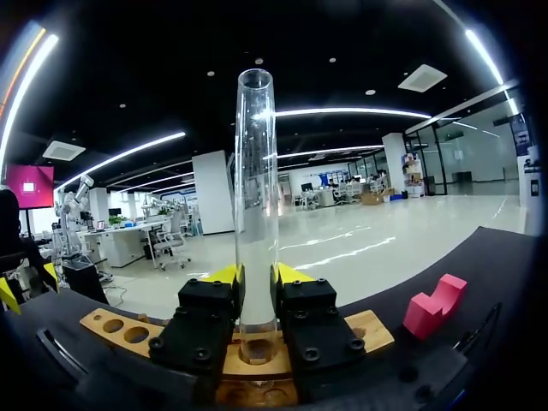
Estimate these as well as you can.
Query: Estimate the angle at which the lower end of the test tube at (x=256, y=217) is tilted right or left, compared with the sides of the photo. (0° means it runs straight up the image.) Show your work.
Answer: Ends: lower (x=259, y=363); upper (x=256, y=68)
Result: 0 degrees
